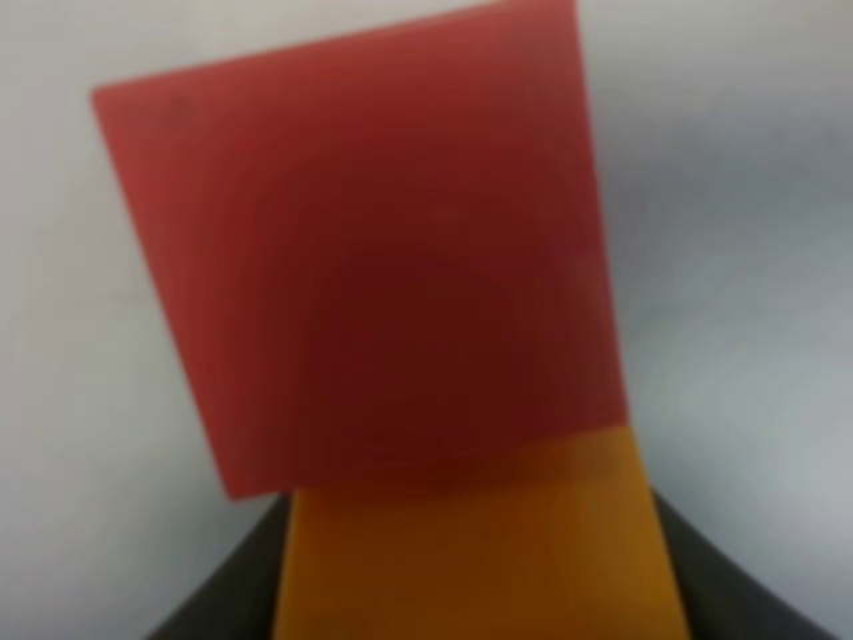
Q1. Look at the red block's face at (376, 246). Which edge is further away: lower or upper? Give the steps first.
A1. Normal (right, down, forward): x=0.02, y=0.35, z=-0.94
Result: the lower edge

